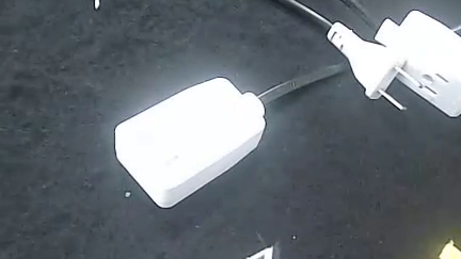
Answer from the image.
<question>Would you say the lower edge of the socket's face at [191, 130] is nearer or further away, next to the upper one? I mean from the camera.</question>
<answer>Nearer</answer>
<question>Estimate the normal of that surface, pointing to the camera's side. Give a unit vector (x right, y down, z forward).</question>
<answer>(0.13, -0.49, -0.86)</answer>
